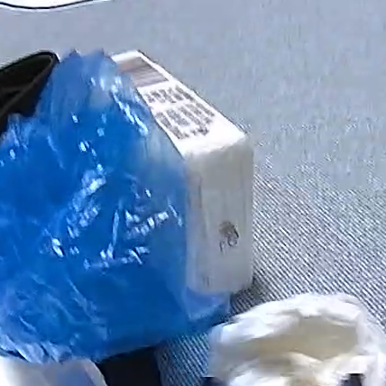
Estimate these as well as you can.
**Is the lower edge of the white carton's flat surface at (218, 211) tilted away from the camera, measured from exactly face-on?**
yep

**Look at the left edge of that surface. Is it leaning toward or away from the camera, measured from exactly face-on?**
toward

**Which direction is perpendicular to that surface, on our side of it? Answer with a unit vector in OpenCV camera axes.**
[0.66, 0.34, -0.67]

